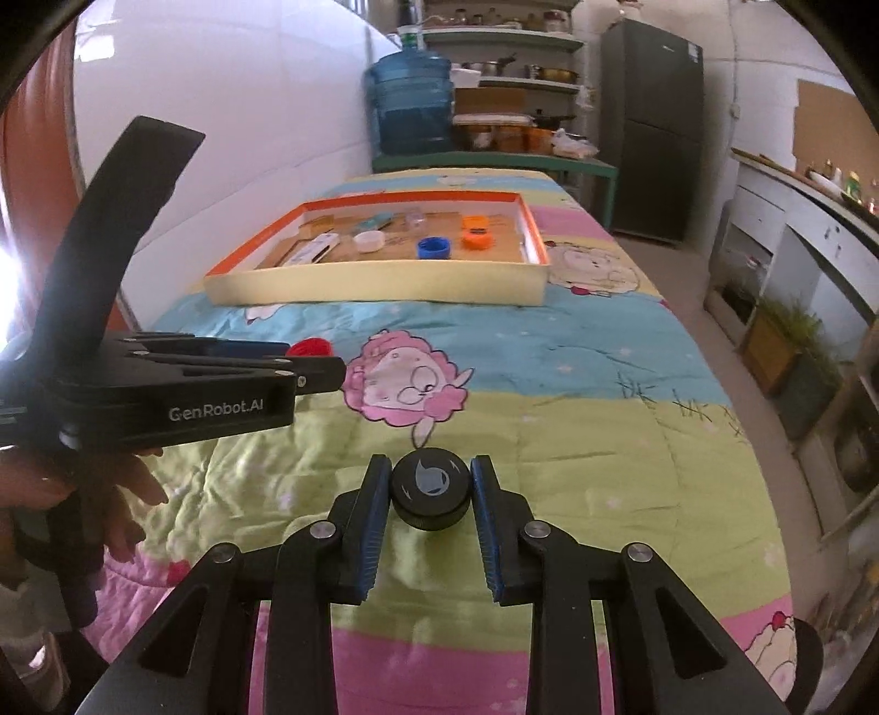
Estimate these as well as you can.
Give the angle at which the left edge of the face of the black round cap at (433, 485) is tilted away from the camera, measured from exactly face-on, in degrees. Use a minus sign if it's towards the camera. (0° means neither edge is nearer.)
3

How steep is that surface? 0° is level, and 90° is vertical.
5 degrees.

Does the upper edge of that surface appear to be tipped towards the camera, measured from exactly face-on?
Nope.

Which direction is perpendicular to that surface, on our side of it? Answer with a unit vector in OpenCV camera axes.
[-0.03, -0.71, -0.71]

